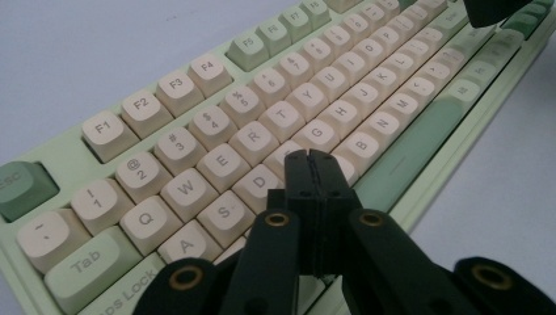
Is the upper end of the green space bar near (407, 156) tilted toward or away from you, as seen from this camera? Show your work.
Ends: upper (453, 100); lower (366, 206)
Axis, lower to upper (right, down, forward): [0.68, -0.61, 0.40]
Result: away from me
